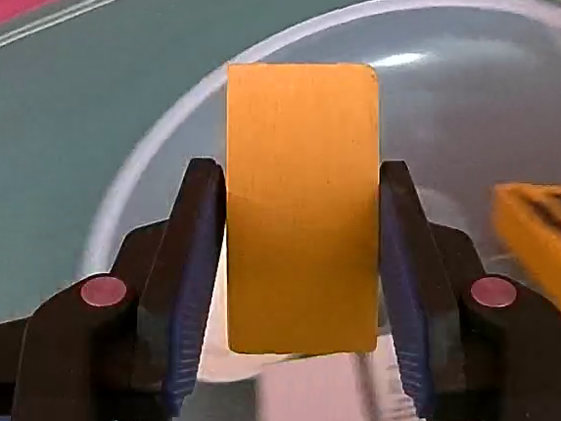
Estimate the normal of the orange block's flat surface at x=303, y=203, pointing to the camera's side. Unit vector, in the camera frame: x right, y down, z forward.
(-0.05, 0.09, -0.99)

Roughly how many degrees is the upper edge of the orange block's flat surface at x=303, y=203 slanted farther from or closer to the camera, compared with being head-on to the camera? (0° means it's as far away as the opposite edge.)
closer by 5°

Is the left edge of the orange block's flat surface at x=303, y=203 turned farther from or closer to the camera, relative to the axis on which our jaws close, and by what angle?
farther by 2°

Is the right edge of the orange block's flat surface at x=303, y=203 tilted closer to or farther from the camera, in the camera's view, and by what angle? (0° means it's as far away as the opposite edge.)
closer by 1°

